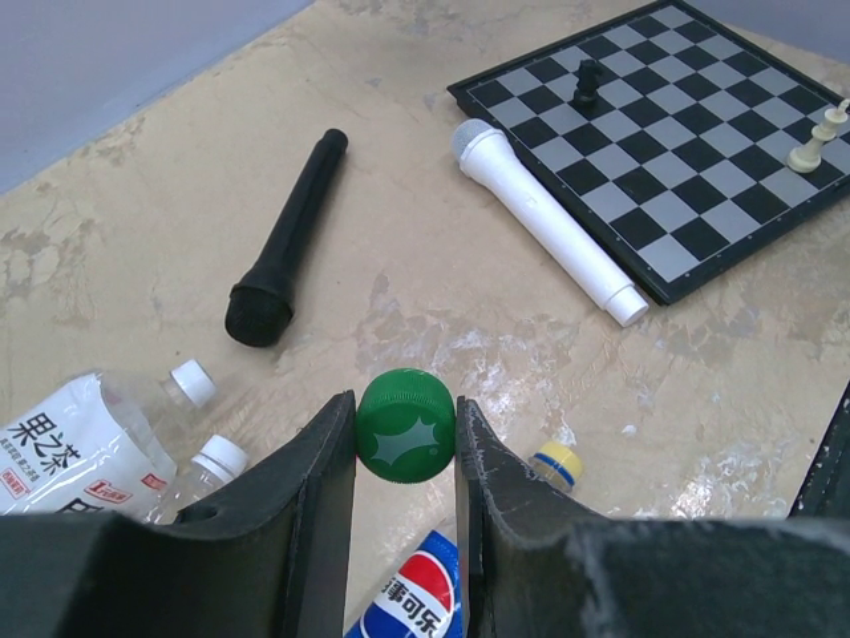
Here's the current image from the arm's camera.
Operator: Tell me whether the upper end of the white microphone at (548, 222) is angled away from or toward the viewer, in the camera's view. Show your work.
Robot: Ends: upper (461, 124); lower (635, 320)
Axis, lower to upper (right, down, forward): x=-0.52, y=-0.76, z=0.39
Result: away from the viewer
